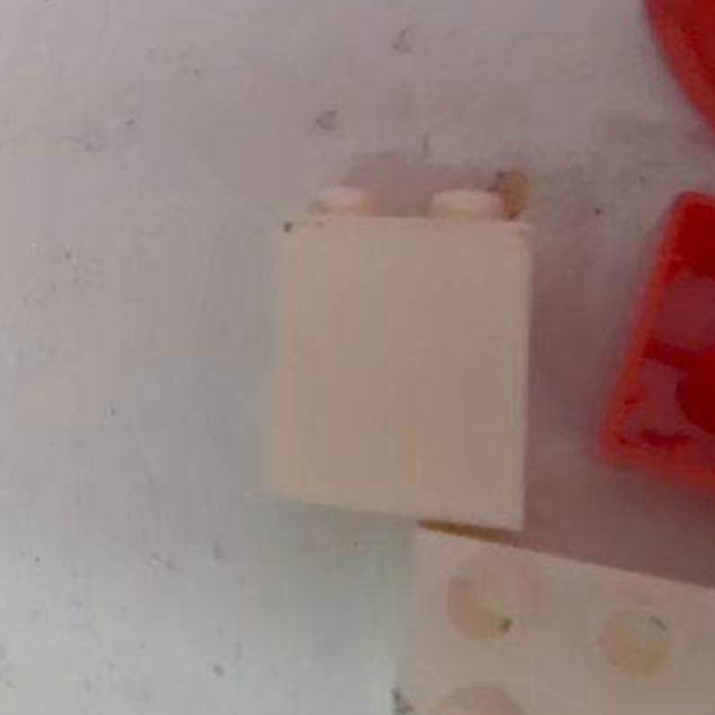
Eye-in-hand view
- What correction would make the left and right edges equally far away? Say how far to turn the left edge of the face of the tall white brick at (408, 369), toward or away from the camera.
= Turn it toward the camera by 1°.
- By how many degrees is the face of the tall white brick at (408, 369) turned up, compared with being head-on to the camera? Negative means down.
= 7
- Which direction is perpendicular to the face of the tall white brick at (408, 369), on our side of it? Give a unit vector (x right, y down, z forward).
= (-0.05, -0.12, -0.99)
